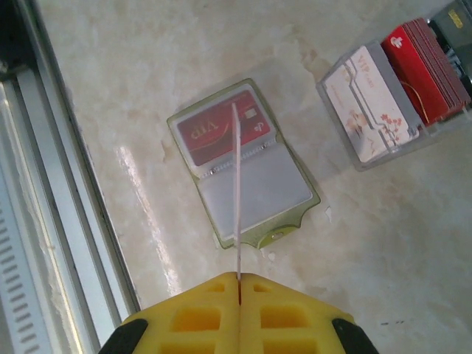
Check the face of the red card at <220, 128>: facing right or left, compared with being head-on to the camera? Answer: Left
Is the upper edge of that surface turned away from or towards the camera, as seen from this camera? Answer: Away
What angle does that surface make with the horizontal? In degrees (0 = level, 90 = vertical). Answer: 3°
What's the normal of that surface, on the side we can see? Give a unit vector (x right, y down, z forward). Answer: [-0.11, -0.22, -0.97]
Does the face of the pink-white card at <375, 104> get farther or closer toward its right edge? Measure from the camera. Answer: Closer
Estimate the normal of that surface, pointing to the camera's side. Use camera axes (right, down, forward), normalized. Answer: [-0.84, 0.23, -0.49]
